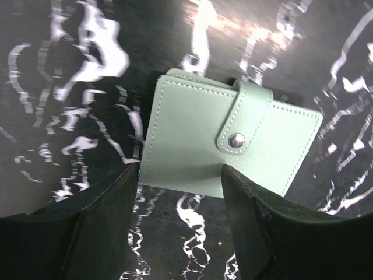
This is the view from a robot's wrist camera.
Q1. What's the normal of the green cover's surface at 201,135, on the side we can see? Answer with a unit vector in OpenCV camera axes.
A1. (0.09, 0.46, -0.88)

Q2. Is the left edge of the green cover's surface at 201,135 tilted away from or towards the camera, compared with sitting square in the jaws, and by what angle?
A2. Towards by 4°

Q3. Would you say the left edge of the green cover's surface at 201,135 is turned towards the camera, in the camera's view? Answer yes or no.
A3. Yes

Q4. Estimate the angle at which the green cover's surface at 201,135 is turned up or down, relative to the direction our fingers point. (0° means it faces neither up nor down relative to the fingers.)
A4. Up by 22°

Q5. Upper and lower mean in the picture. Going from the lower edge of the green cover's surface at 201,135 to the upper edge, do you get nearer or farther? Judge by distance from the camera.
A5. Nearer

